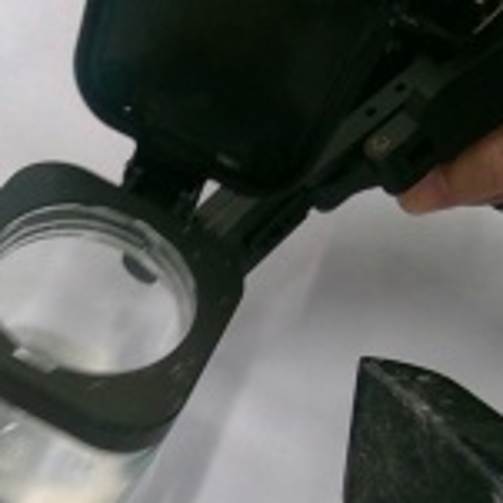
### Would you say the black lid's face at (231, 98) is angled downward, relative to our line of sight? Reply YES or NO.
YES

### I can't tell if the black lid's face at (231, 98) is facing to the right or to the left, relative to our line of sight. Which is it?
Left

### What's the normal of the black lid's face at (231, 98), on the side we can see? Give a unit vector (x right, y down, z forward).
(-0.21, 0.54, -0.82)

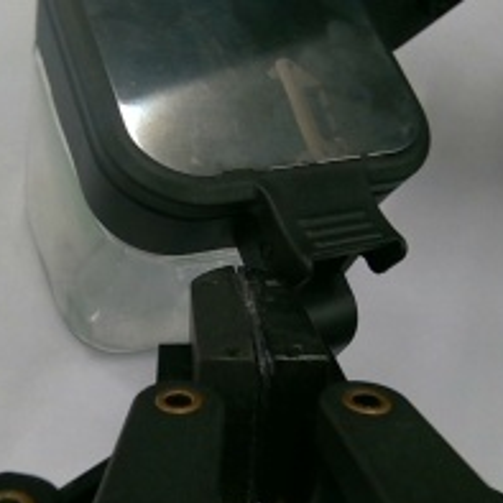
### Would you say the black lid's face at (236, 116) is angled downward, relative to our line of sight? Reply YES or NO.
NO

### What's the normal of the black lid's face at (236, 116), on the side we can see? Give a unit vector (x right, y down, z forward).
(0.32, -0.42, -0.85)

